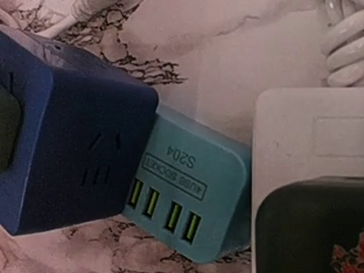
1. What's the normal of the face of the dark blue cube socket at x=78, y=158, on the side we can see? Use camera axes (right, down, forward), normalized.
[0.77, 0.40, -0.49]
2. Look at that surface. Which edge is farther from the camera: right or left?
The right edge
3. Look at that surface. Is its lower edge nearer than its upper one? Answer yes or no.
No
